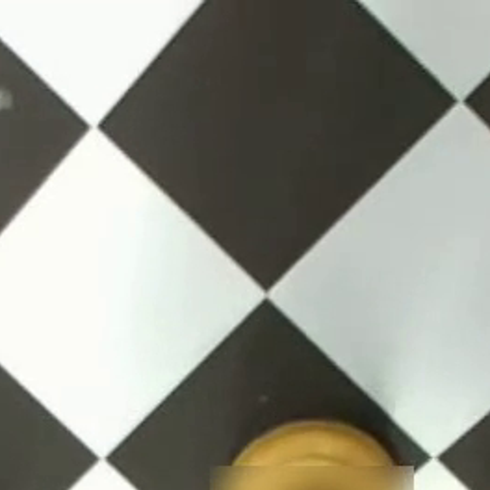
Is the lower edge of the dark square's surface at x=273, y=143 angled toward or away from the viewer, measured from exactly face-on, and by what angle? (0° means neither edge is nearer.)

away by 3 degrees

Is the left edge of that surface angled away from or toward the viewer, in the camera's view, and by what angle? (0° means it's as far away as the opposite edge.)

away by 4 degrees

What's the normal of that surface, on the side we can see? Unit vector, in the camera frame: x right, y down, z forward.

x=-0.09, y=0.11, z=-0.99

